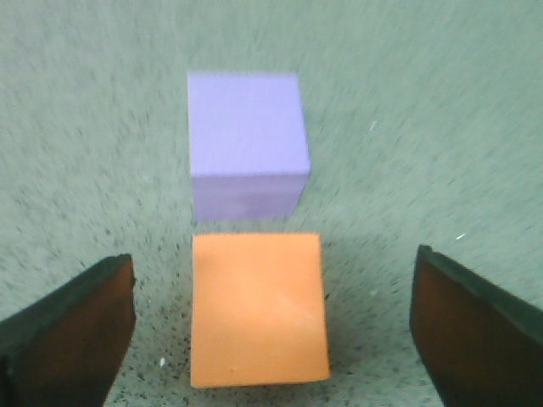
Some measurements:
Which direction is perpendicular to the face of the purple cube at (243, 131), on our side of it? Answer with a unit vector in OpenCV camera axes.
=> x=0.12, y=-0.38, z=-0.92
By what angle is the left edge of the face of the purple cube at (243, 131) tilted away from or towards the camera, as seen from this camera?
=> towards the camera by 4°
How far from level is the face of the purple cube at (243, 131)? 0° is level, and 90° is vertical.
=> 1°
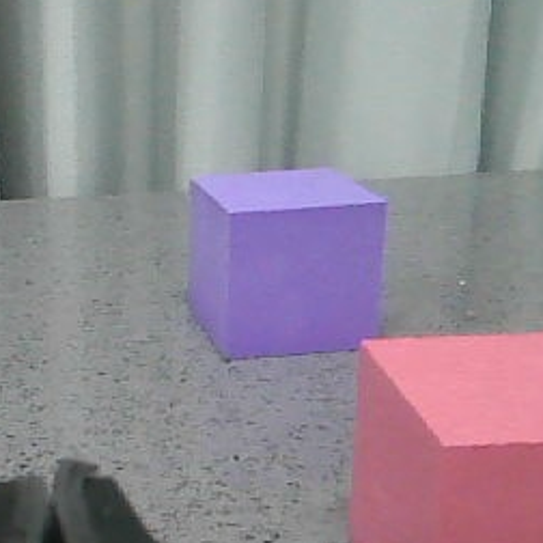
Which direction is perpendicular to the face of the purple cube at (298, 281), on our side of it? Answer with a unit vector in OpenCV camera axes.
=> x=0.30, y=0.31, z=-0.90
